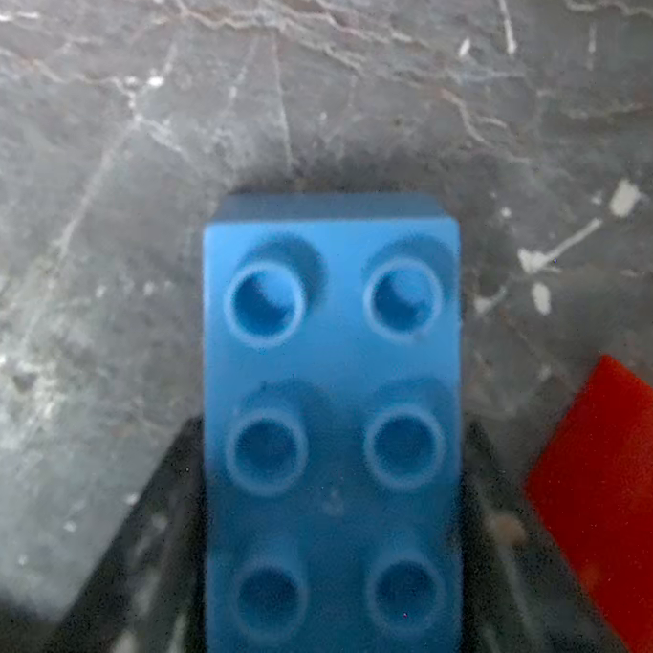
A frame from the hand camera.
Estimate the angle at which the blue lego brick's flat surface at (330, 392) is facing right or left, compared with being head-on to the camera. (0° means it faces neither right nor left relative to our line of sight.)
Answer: 6° right
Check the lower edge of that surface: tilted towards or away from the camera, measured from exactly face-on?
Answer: away
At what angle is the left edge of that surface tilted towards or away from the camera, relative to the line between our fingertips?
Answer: 7° towards
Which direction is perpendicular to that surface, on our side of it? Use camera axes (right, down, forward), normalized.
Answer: x=0.09, y=0.31, z=-0.95
